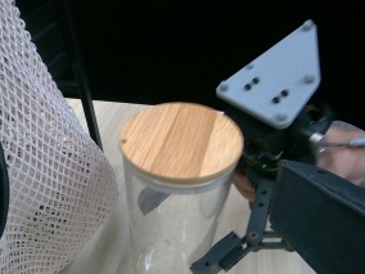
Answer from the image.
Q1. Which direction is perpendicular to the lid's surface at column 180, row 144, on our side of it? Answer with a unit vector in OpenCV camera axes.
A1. x=0.07, y=-0.77, z=-0.64

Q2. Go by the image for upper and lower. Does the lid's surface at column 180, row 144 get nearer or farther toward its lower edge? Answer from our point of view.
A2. nearer

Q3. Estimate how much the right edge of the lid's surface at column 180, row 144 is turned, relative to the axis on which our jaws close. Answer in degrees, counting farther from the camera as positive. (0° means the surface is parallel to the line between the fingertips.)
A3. -5

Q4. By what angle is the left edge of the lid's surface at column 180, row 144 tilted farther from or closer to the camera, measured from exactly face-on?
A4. 6 degrees closer to the camera

